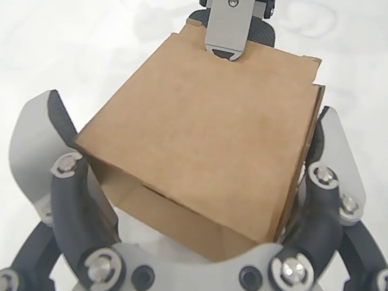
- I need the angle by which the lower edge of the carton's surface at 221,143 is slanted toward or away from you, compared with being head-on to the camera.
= toward by 24 degrees
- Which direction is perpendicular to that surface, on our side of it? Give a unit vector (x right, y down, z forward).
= (0.04, -0.39, -0.92)
